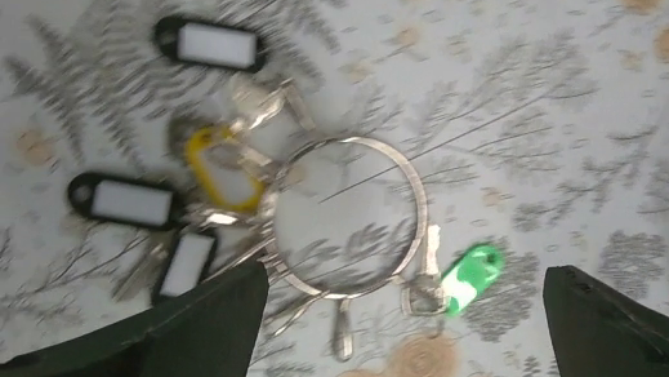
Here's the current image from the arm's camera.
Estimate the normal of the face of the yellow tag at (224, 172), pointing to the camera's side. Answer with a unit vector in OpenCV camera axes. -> [0.19, 0.12, -0.97]
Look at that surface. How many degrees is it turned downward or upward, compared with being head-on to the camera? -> downward by 5 deg
